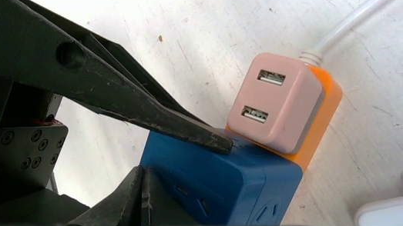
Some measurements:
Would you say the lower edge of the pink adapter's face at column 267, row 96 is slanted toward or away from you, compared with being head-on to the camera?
toward me
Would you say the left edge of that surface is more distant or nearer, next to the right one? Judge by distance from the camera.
more distant
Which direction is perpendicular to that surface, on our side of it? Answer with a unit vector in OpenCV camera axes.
(-0.47, -0.21, -0.86)
